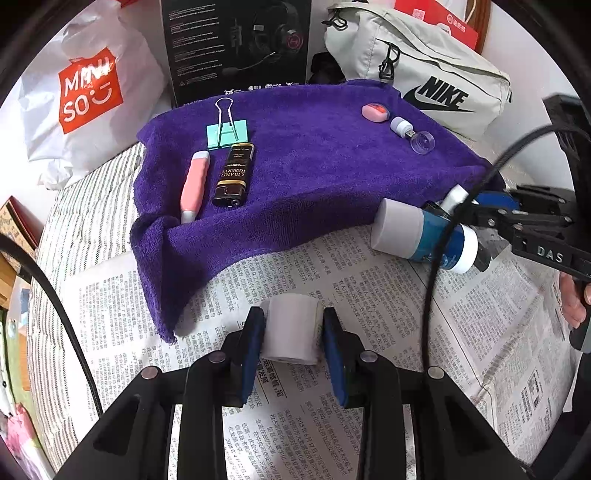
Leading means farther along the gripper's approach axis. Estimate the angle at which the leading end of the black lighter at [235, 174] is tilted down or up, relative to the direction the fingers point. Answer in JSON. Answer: {"direction": "up", "degrees": 45}
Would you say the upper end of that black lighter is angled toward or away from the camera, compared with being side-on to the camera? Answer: away
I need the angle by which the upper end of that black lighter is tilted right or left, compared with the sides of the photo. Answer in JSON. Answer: {"direction": "right", "degrees": 13}
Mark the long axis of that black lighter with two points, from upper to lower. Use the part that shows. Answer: [243, 141] and [228, 208]
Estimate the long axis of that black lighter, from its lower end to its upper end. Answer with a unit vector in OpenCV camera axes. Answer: (-0.03, -0.83, 0.55)
